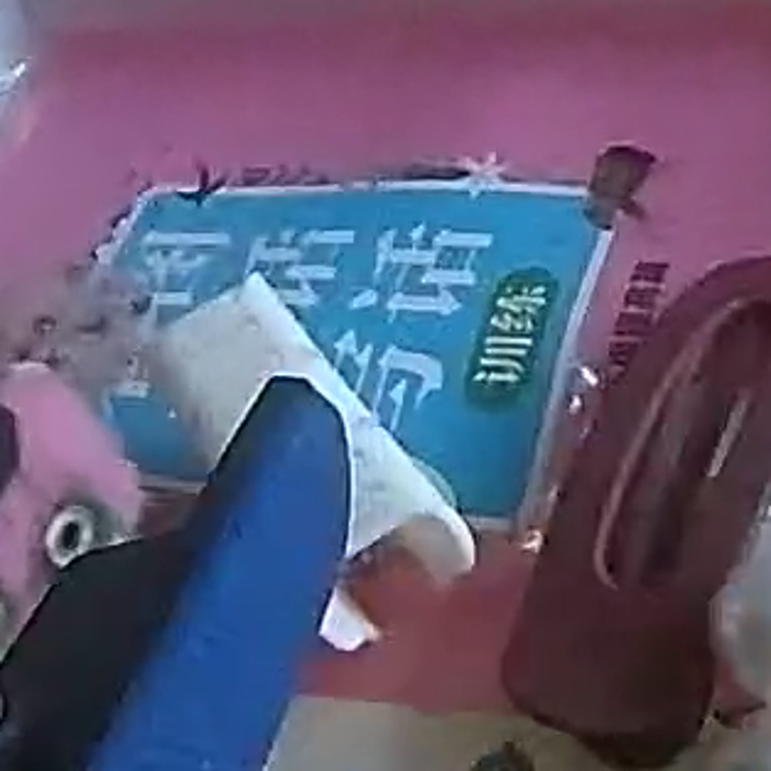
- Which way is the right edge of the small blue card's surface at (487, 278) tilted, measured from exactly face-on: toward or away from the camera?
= toward
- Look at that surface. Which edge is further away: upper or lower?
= upper
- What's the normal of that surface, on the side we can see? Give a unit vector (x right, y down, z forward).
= (-0.35, -0.61, -0.72)
